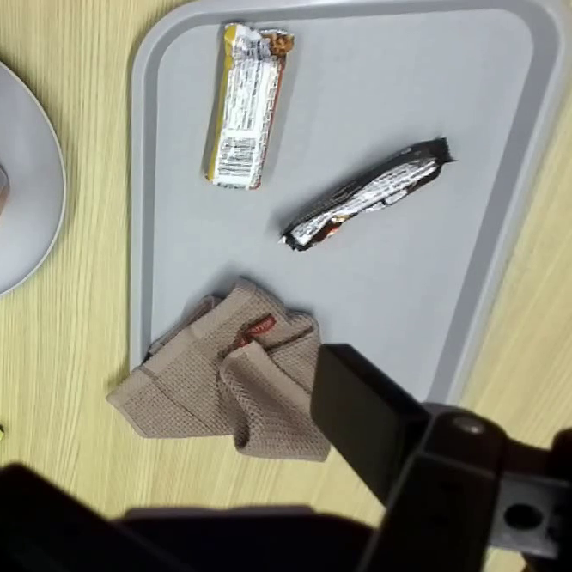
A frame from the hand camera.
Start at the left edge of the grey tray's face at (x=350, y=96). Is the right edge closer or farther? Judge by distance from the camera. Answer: Farther.
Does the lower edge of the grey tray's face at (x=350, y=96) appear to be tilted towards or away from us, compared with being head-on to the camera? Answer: Away from us.
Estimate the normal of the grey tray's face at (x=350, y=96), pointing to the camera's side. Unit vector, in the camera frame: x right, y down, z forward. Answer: [0.15, 0.48, -0.86]
